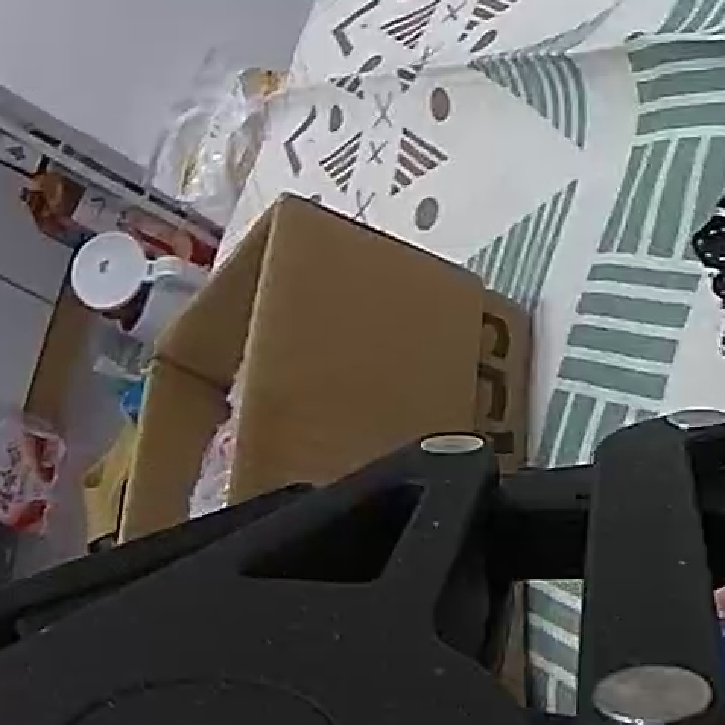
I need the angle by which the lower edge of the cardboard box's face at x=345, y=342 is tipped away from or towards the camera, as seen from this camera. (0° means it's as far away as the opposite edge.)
towards the camera by 24 degrees
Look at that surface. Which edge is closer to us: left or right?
the left edge
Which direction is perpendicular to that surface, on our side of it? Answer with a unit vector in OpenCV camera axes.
x=0.38, y=-0.37, z=-0.85
